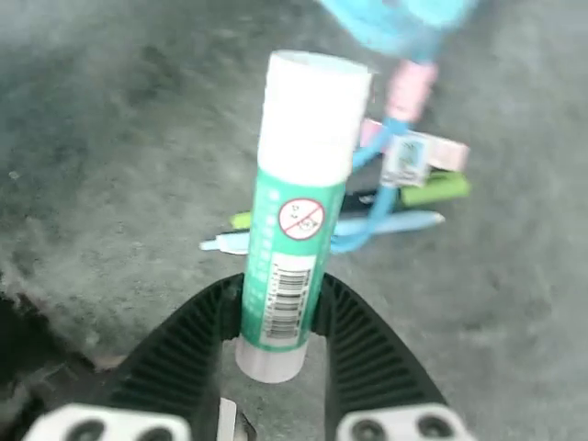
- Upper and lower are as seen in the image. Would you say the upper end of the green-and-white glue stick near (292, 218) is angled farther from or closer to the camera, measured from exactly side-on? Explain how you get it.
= Ends: upper (317, 54); lower (266, 382)
Axis, lower to upper (right, down, forward): x=0.13, y=-0.84, z=-0.52
Result: closer
